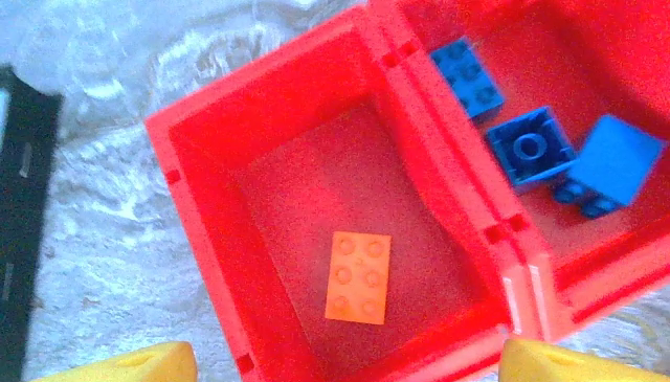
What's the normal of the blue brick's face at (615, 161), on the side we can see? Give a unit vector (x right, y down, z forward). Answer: [-0.15, -0.23, -0.96]
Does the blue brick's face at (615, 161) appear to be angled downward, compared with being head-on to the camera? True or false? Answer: False
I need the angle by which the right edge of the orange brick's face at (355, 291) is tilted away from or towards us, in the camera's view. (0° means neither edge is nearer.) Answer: 6 degrees towards
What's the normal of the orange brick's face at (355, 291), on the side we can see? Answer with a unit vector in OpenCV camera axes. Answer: [-0.16, -0.23, -0.96]
